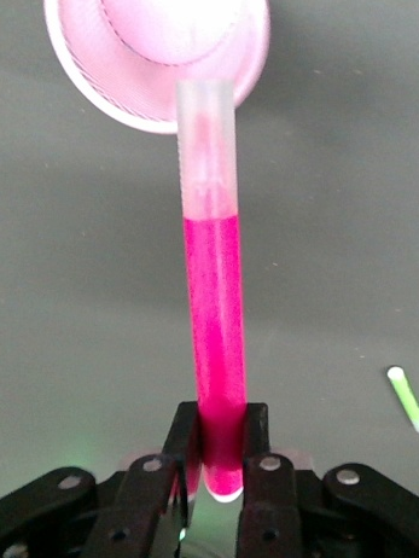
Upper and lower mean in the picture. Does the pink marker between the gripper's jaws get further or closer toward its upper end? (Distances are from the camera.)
closer
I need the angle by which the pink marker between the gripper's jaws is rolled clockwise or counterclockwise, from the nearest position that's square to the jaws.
0°
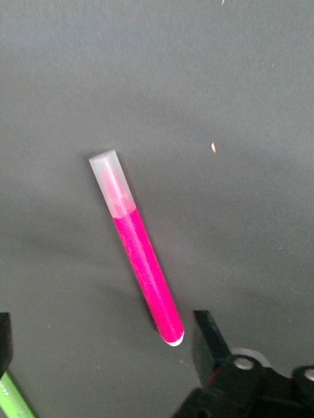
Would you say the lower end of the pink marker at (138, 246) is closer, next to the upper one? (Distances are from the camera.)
no
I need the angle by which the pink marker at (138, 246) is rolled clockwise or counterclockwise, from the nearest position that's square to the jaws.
20° counterclockwise
